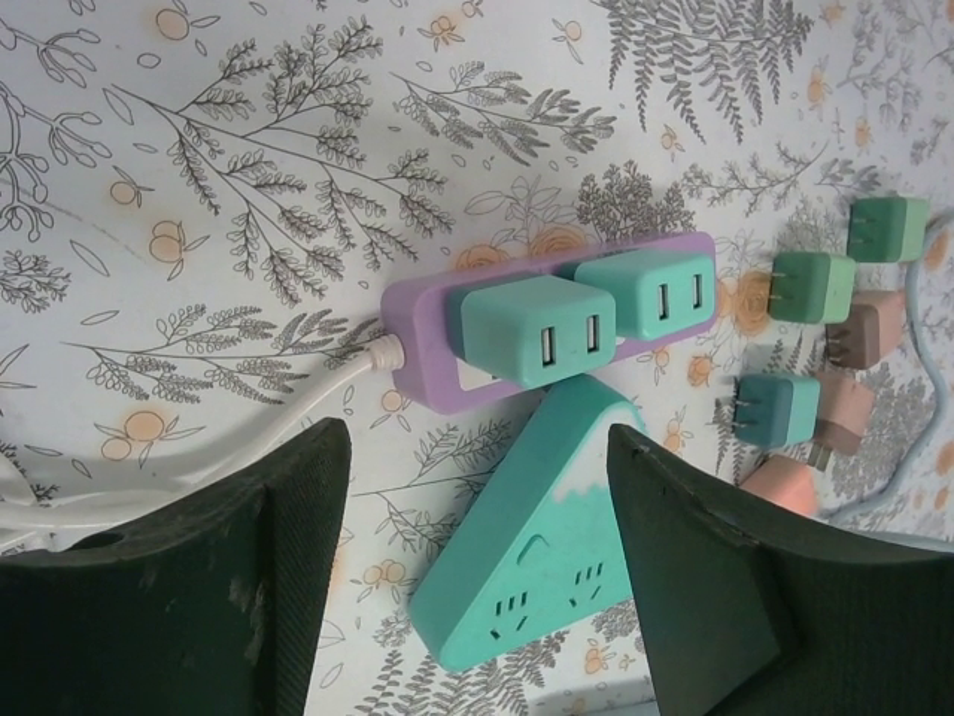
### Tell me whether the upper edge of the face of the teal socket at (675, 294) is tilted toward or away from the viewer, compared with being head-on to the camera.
toward

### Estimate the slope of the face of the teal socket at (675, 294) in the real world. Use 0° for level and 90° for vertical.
2°

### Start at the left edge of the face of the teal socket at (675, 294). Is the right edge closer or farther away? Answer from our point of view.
farther away

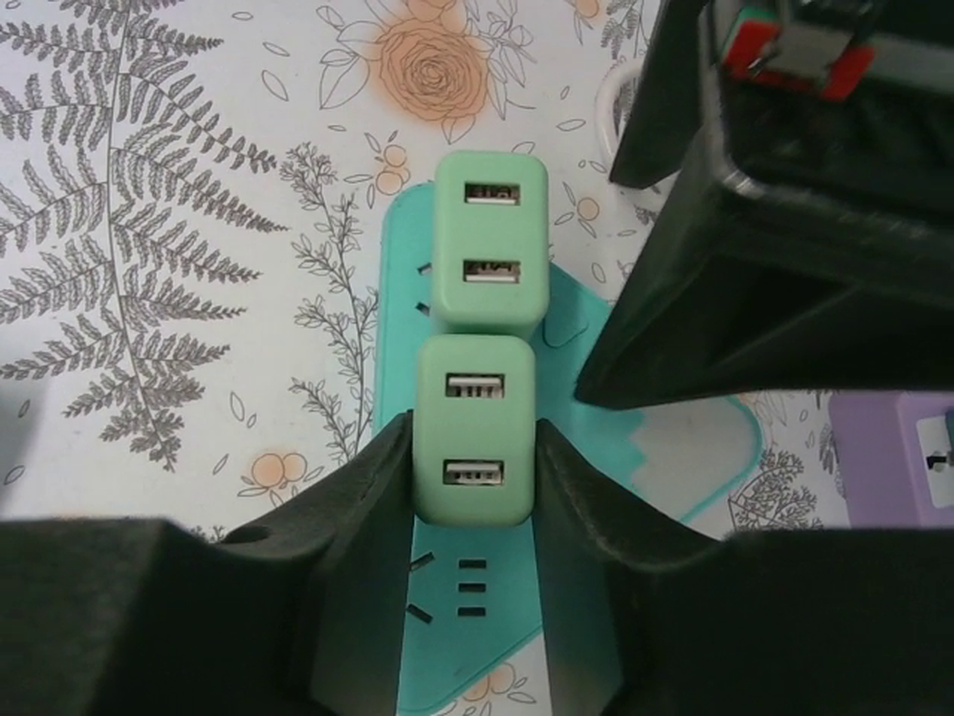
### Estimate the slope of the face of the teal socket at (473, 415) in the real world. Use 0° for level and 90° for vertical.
14°

